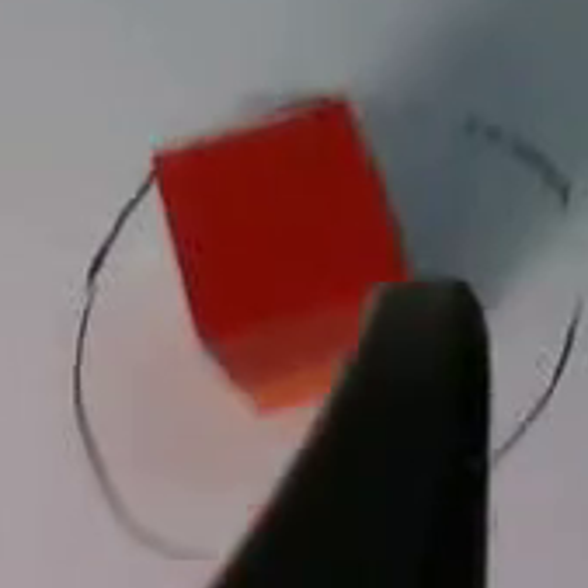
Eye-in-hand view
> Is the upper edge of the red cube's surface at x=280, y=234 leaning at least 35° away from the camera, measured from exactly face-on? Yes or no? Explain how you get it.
Normal (right, down, forward): (-0.14, -0.26, -0.95)
Result: No.
